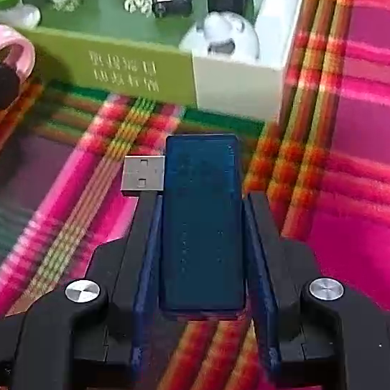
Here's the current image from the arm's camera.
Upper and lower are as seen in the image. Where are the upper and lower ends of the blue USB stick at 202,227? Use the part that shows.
202,135 and 202,318

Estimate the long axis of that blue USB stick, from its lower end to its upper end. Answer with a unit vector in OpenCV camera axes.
[0.01, -0.91, 0.41]

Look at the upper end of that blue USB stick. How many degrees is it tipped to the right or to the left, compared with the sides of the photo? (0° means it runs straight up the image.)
0 degrees

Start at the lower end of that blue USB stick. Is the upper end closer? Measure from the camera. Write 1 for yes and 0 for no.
0

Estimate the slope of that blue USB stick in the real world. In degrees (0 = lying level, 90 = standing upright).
5 degrees

